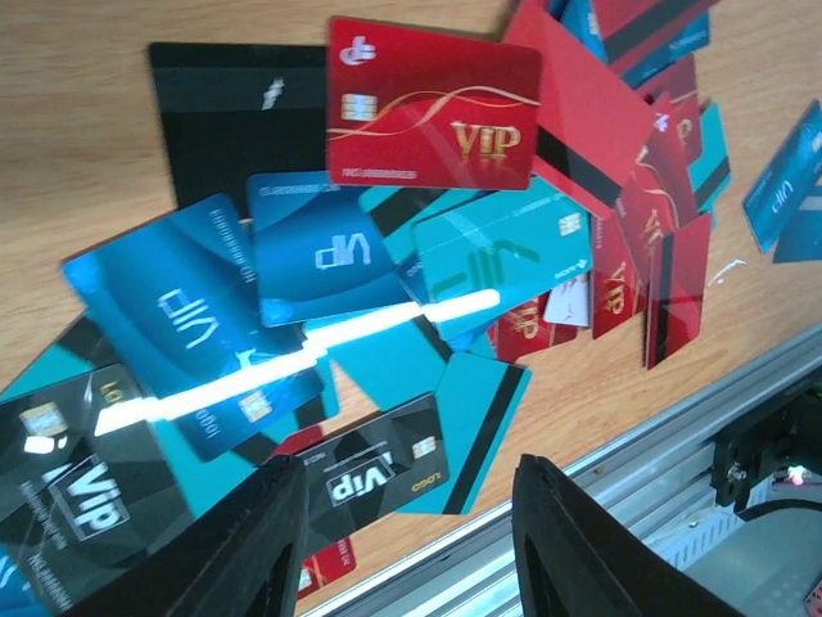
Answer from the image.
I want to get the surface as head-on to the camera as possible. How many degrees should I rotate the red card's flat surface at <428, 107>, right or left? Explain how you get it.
Normal (right, down, forward): x=0.40, y=0.26, z=-0.88
Result: Turn it 25° left
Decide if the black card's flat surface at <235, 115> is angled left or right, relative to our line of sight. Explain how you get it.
Normal (right, down, forward): x=0.45, y=0.28, z=-0.85
Result: Right
